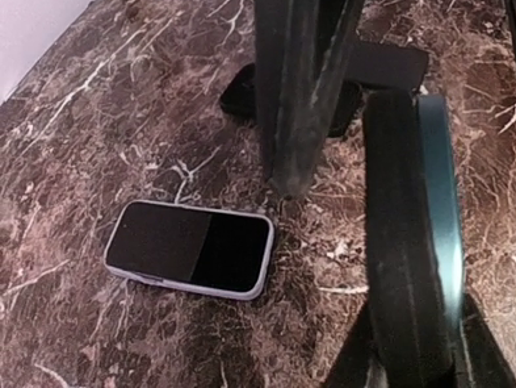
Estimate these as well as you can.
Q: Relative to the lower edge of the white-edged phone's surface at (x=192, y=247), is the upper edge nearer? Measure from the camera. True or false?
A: false
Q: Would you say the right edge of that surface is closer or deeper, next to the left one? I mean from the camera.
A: closer
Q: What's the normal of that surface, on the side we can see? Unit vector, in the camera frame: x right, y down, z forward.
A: [-0.23, -0.56, -0.79]
